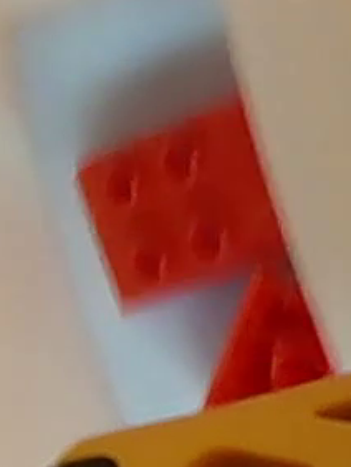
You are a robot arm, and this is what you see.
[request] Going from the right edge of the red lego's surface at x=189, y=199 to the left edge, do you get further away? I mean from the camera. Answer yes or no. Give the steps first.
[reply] Normal (right, down, forward): x=-0.51, y=0.12, z=-0.85
Result: Yes
